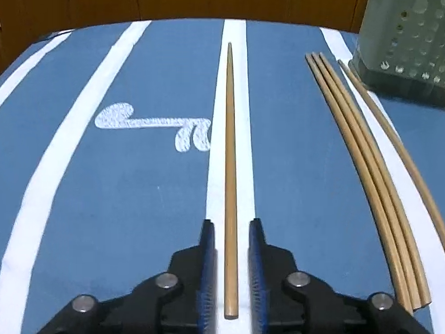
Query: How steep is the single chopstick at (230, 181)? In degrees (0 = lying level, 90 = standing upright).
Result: 1 degree
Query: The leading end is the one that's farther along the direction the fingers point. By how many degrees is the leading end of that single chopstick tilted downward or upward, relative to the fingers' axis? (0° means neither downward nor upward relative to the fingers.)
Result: 34 degrees up
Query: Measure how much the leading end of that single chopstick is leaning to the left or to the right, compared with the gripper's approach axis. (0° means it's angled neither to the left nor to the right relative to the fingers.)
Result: 0 degrees
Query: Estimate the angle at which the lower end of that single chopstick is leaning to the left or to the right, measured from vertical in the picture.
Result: 0 degrees
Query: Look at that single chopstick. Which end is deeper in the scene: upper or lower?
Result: Upper
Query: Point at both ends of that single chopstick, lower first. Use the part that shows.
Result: (231, 319) and (229, 43)
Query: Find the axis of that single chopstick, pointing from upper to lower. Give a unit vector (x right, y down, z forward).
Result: [-0.01, 0.78, -0.63]
